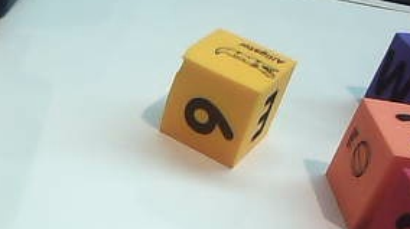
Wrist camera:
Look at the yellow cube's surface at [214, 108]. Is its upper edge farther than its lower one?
no
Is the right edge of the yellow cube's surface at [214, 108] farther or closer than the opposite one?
closer
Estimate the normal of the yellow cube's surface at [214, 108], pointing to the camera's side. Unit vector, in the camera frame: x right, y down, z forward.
(-0.46, 0.36, -0.81)
